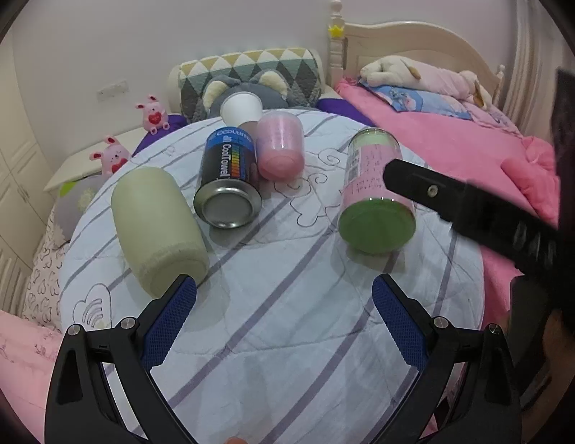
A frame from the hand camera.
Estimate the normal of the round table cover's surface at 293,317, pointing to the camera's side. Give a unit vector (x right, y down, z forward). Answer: [-0.03, -0.66, -0.75]
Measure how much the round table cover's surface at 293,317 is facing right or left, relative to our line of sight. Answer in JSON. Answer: {"direction": "left", "degrees": 1}
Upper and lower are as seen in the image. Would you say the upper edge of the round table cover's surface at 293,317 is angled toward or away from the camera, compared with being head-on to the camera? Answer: Away
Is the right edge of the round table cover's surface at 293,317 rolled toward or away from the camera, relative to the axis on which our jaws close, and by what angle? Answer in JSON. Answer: {"direction": "toward", "degrees": 4}
